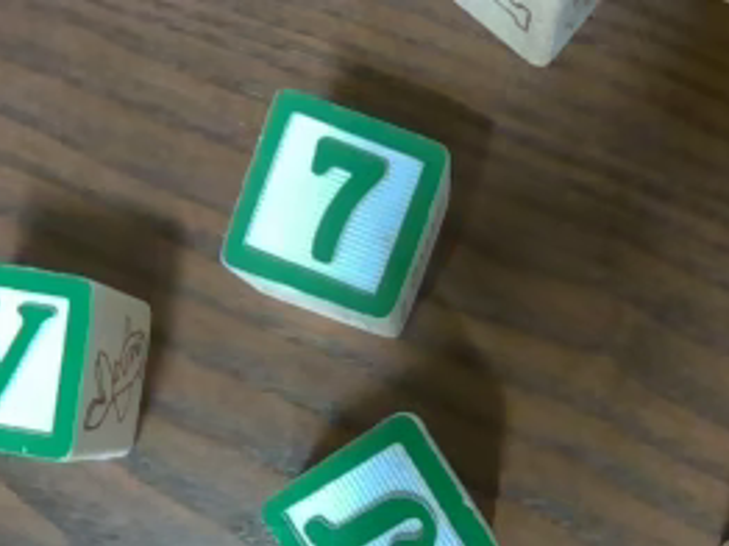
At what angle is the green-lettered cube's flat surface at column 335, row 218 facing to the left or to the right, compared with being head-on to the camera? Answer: 6 degrees to the left.
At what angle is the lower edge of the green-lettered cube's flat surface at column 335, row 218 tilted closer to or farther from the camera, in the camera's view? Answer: 13 degrees closer to the camera.
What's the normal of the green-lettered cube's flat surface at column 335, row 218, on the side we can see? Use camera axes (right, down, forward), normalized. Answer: x=-0.07, y=-0.18, z=-0.98
